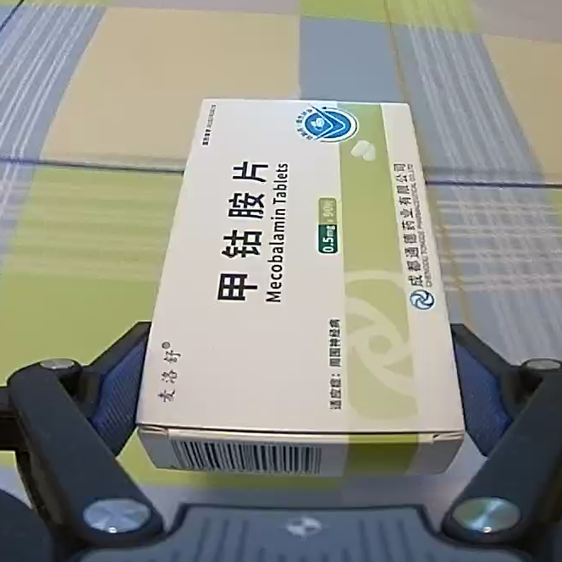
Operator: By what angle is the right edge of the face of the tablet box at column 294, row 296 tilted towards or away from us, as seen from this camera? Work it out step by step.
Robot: Normal (right, down, forward): [-0.01, -0.62, -0.78]
Result: 0°
